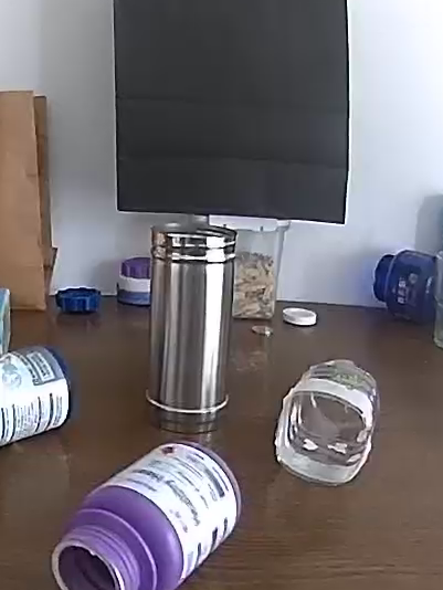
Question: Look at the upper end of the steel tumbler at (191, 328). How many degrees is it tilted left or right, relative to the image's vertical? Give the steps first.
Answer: Ends: upper (191, 223); lower (188, 432)
Result: right by 1°

